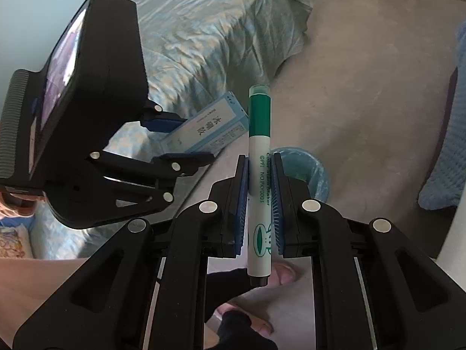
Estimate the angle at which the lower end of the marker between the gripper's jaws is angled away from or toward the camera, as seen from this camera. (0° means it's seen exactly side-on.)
Away by 5 degrees.
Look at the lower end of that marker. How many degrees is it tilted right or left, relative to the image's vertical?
Right by 1 degree.
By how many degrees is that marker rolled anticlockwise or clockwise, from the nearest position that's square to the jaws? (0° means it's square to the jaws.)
Anticlockwise by 1 degree.
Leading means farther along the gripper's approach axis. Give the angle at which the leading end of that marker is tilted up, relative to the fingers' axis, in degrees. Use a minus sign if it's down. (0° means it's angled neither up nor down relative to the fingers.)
59
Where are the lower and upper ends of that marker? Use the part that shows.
<261, 286> and <258, 85>
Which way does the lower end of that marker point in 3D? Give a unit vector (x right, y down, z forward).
x=0.00, y=1.00, z=0.02
